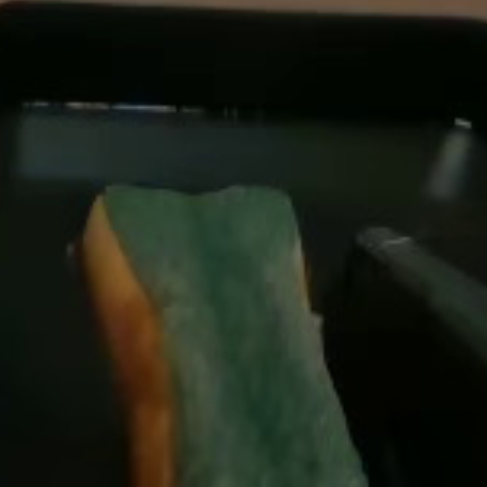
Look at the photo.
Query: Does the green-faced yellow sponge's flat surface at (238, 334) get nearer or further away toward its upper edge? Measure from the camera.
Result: further away
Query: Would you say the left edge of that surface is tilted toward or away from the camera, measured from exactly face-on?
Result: toward the camera
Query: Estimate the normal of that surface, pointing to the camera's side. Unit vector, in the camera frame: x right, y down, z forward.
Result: (0.24, -0.64, -0.73)
